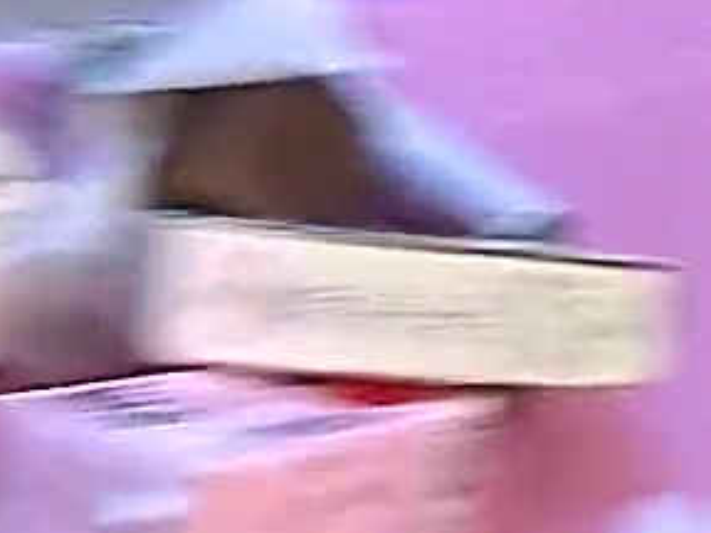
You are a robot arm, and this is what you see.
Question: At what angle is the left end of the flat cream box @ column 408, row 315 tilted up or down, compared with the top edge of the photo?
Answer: 5 degrees up

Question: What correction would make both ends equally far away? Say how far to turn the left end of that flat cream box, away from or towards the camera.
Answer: Turn it 18 degrees away from the camera

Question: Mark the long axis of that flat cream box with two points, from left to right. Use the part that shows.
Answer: column 137, row 289 and column 678, row 335

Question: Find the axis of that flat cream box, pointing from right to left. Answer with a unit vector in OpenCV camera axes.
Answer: x=-0.96, y=-0.09, z=-0.26

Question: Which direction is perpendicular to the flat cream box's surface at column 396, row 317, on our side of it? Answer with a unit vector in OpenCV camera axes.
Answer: x=0.26, y=-0.07, z=-0.96

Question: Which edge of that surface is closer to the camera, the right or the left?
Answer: Left

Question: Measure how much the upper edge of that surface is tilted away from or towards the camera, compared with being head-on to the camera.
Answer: 2 degrees away

